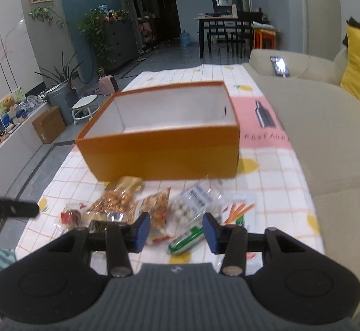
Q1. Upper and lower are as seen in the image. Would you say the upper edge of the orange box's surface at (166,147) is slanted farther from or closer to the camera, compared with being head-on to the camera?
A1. closer to the camera

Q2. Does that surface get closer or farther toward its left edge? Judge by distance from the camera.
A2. farther

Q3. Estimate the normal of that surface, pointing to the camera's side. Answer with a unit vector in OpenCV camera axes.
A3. (-0.08, 0.69, -0.71)

